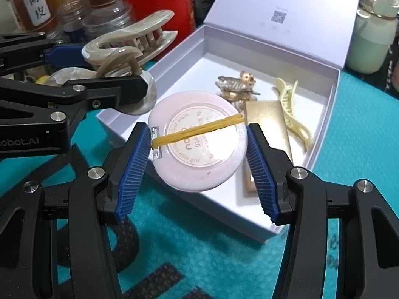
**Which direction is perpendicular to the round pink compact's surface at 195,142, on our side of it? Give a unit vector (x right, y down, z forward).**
x=-0.07, y=-0.31, z=-0.95

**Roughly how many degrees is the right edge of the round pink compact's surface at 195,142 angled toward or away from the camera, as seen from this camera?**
5 deg toward.

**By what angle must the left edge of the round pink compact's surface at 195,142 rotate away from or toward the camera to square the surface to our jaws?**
Turn it 5 deg toward the camera.

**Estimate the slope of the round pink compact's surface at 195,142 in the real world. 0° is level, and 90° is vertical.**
9 deg.

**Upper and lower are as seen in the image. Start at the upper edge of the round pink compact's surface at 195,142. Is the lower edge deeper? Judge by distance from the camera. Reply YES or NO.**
NO

